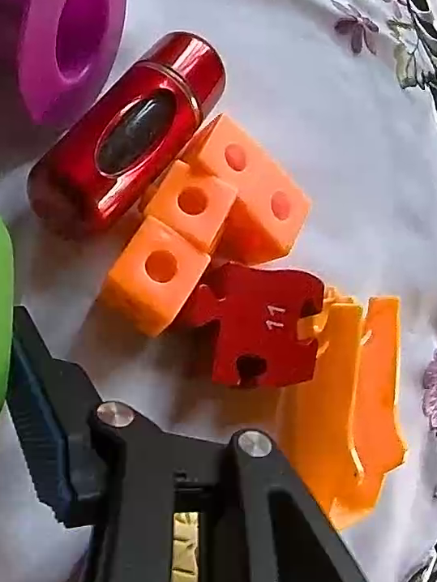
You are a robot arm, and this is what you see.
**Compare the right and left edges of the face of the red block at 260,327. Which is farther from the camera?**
Right.

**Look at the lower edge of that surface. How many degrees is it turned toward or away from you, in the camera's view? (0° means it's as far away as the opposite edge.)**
Toward by 7 degrees.

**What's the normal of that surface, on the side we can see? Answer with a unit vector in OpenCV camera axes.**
(0.50, -0.16, -0.85)

